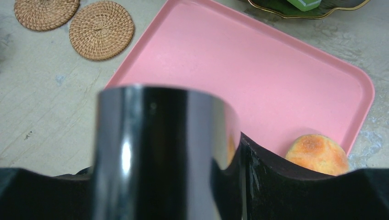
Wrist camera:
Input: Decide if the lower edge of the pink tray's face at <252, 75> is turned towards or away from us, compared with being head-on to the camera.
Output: towards us
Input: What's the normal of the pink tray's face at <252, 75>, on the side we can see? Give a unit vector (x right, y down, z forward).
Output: x=-0.09, y=-0.22, z=-0.97
